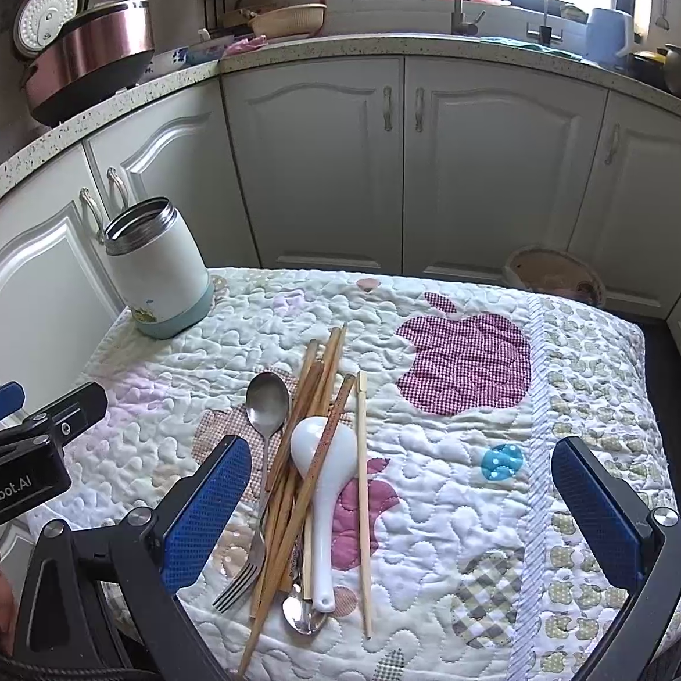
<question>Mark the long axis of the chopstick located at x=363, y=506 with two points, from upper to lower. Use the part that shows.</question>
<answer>x=361, y=371 and x=368, y=638</answer>
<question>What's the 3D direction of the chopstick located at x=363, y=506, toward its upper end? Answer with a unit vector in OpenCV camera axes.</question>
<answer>[0.04, -0.75, 0.66]</answer>
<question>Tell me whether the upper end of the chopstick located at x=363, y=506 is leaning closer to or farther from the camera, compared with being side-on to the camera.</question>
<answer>farther</answer>
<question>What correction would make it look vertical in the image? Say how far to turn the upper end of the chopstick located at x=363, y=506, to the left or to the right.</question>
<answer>turn it 2° right</answer>
